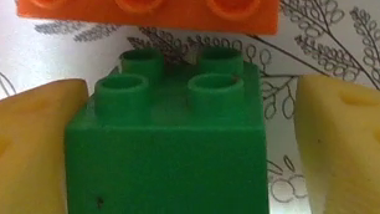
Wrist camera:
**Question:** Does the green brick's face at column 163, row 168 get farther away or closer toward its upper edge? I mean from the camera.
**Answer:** Closer.

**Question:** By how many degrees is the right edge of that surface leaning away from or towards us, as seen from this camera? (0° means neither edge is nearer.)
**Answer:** 8° towards.

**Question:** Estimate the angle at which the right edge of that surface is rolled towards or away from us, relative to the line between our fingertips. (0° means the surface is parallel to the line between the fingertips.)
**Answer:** 5° towards.

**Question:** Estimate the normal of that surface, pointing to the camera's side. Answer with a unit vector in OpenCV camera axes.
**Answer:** [-0.08, 0.36, -0.93]

